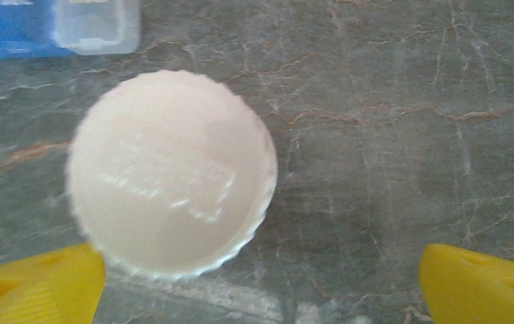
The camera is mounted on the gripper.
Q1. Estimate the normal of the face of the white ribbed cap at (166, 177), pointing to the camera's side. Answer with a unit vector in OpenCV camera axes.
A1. x=-0.01, y=0.04, z=-1.00

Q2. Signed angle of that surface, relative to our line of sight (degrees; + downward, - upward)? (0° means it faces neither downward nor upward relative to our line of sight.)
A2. 5

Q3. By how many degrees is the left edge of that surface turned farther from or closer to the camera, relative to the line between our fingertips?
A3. 0 degrees

